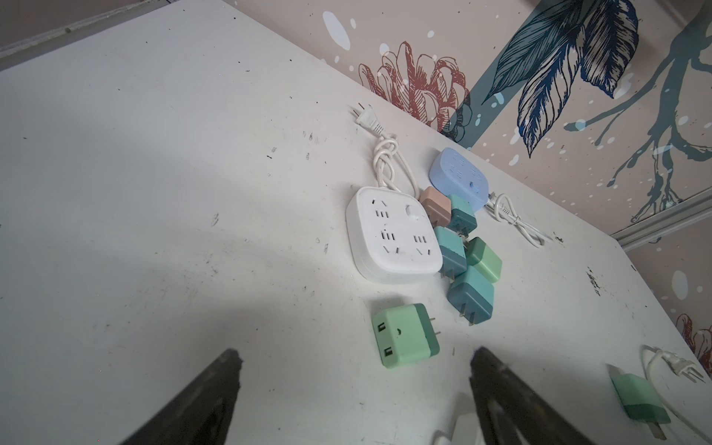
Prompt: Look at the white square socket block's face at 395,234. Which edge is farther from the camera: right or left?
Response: right

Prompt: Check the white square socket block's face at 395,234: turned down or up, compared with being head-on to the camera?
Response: up

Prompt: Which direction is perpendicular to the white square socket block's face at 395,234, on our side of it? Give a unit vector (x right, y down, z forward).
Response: [0.46, -0.54, -0.70]

